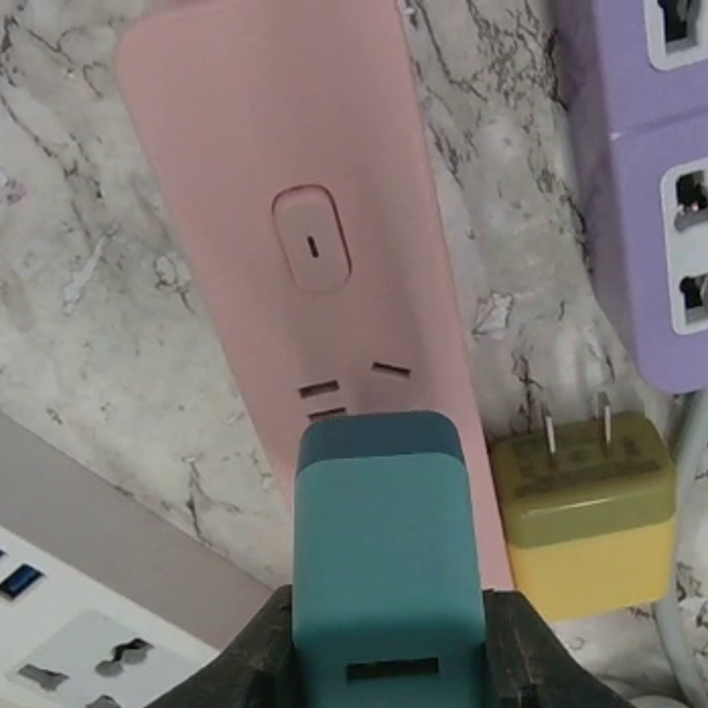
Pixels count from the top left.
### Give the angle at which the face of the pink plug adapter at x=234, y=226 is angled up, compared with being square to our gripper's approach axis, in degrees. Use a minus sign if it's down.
10

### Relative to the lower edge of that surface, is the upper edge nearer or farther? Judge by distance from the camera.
Nearer.

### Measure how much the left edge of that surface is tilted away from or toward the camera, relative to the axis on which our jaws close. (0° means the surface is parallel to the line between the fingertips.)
6 degrees toward the camera.

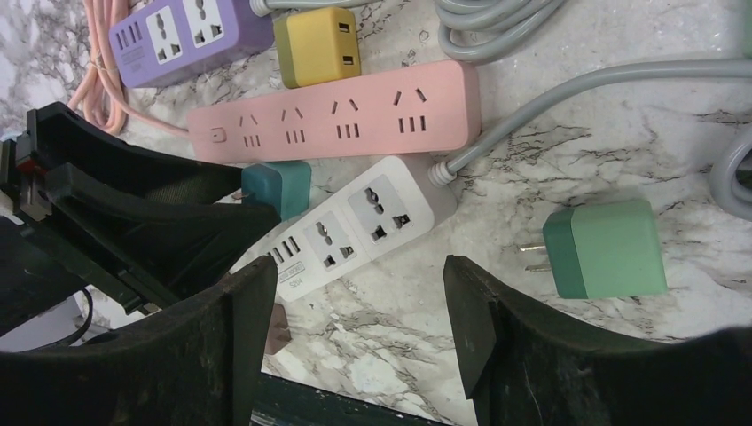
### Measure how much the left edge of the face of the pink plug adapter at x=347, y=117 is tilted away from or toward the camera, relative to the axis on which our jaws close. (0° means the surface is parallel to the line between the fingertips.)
32 degrees away from the camera.

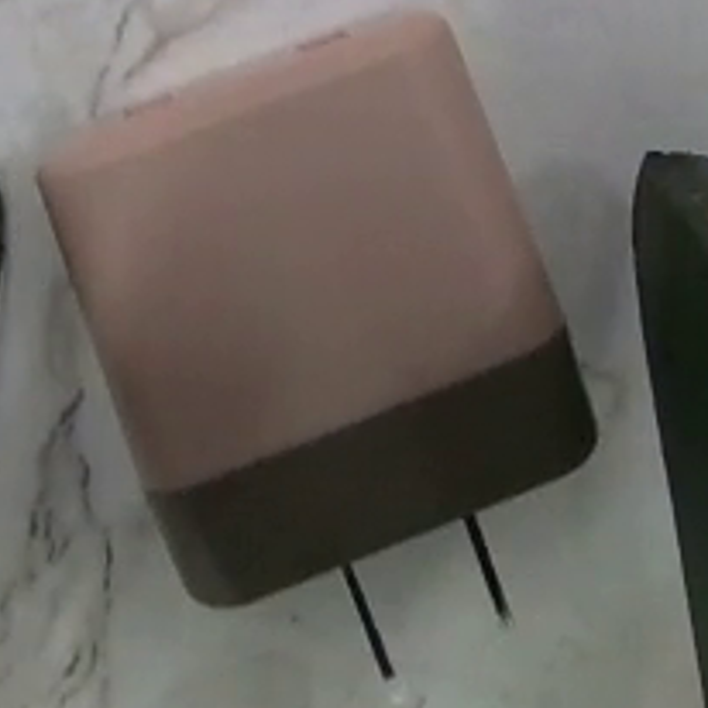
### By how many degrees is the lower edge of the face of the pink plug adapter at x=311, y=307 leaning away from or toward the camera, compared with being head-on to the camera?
12 degrees away from the camera.

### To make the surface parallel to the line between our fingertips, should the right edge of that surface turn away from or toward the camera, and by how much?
Turn it 4 degrees toward the camera.

